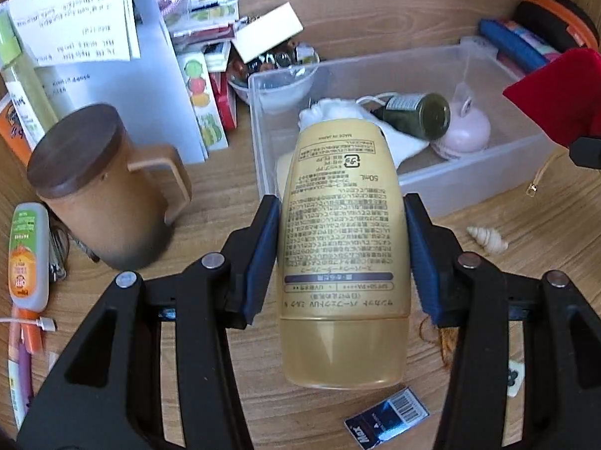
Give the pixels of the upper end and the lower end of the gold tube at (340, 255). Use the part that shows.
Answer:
(342, 118) and (338, 389)
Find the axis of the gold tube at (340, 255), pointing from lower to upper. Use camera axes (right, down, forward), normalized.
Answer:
[0.08, -0.94, 0.32]
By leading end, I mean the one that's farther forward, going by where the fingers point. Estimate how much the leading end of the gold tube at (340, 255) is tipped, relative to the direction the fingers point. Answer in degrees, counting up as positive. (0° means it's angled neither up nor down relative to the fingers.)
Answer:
37
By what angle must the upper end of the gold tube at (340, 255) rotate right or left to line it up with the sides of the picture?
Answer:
turn it left by 1 deg
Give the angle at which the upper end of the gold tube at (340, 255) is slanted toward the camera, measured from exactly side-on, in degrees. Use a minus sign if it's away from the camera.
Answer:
-16
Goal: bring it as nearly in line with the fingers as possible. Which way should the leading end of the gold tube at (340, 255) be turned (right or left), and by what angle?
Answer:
turn it left by 1 deg
